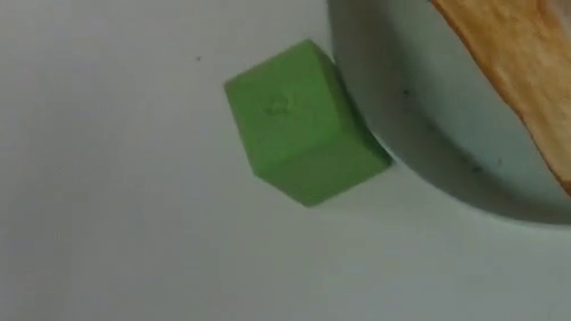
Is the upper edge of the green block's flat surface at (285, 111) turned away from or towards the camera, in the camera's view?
away
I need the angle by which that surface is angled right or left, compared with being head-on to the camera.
30 deg left
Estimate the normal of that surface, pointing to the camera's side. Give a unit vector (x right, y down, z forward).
[-0.48, -0.31, -0.82]
